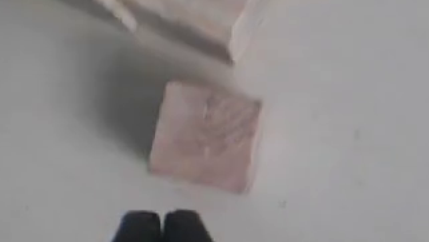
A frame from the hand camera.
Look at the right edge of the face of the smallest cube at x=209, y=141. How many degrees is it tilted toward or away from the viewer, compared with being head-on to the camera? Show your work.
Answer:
Normal (right, down, forward): [-0.13, -0.12, -0.98]
Result: 8 degrees toward.
